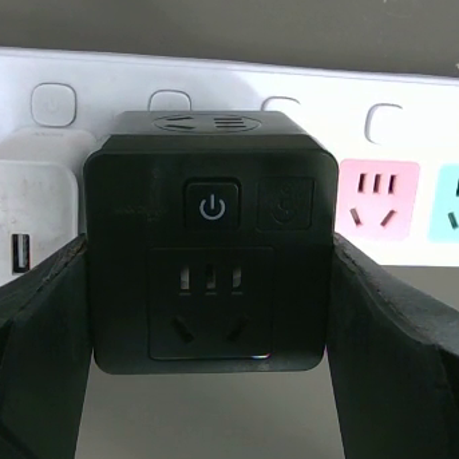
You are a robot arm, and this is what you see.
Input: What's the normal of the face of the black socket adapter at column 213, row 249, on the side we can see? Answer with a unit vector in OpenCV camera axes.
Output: x=0.09, y=0.29, z=-0.95
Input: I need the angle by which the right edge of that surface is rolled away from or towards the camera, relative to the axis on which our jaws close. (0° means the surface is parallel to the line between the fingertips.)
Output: 4° away.
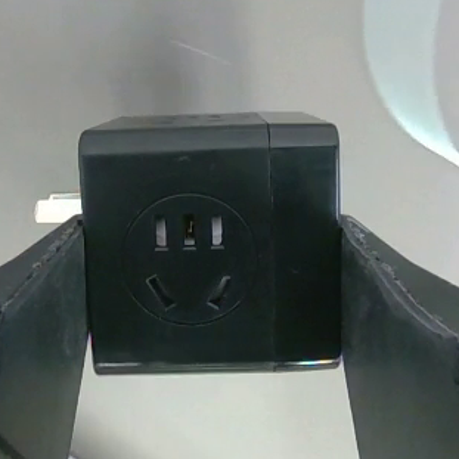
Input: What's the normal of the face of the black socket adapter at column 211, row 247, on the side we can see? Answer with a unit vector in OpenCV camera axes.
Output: x=0.05, y=0.20, z=-0.98
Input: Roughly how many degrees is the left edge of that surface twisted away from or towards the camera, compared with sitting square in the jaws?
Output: 2° towards.
